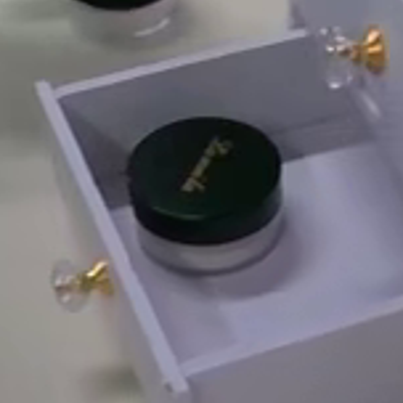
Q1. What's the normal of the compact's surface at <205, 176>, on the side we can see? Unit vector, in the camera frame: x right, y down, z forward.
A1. (-0.06, -0.72, -0.69)

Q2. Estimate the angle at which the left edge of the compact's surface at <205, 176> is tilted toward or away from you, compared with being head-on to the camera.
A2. 5 degrees away

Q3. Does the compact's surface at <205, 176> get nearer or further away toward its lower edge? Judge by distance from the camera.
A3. nearer

